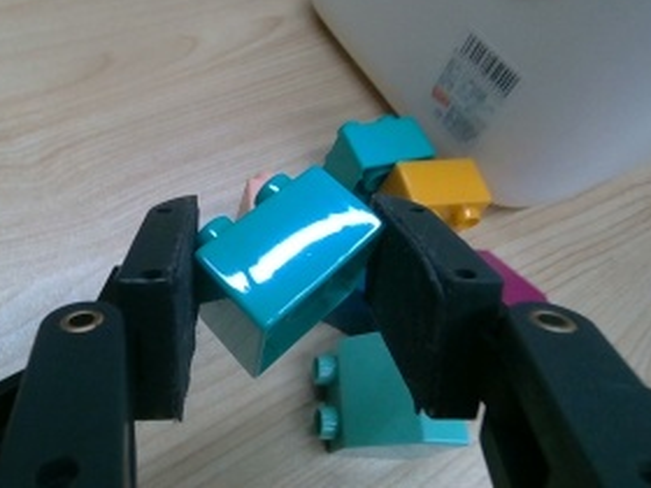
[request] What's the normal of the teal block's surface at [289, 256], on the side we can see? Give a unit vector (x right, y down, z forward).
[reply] x=0.18, y=-0.43, z=-0.89
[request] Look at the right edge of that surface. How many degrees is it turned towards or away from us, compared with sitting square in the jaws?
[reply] 1° away
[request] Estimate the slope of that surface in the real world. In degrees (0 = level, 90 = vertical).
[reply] 8°
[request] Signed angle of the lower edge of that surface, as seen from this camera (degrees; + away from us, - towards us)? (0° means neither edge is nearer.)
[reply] -24
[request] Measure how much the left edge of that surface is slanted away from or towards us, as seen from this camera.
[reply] 7° towards
